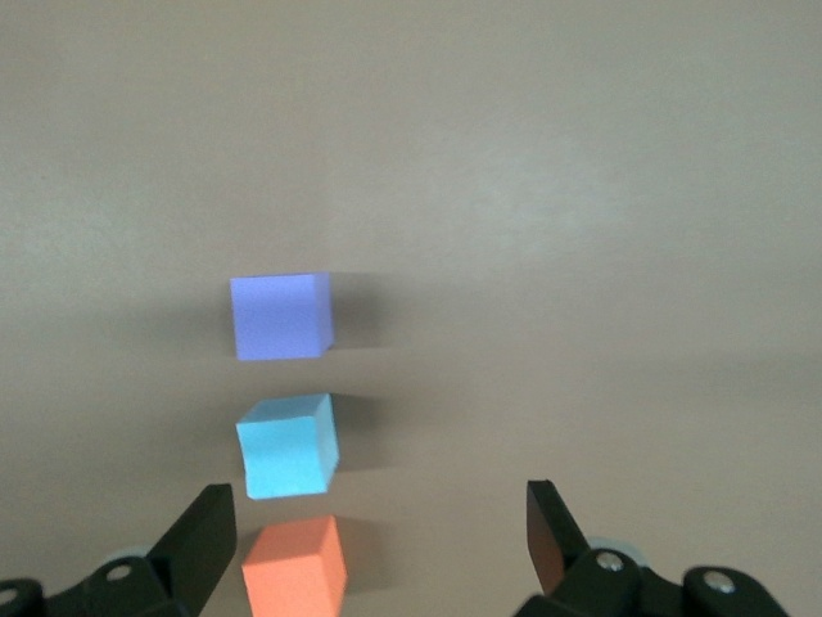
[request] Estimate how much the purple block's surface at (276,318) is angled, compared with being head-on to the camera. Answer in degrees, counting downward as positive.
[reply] 7
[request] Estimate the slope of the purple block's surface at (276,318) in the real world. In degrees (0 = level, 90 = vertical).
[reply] 1°.
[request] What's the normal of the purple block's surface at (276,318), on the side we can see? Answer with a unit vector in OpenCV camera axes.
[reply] x=-0.03, y=0.10, z=-0.99
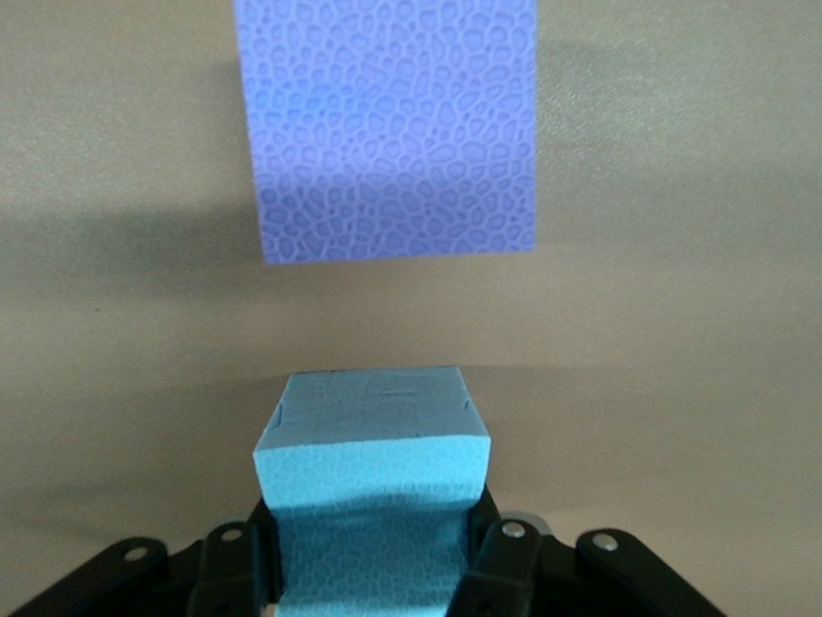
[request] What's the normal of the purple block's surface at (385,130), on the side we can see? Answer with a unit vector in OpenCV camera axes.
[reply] x=0.01, y=0.22, z=-0.97
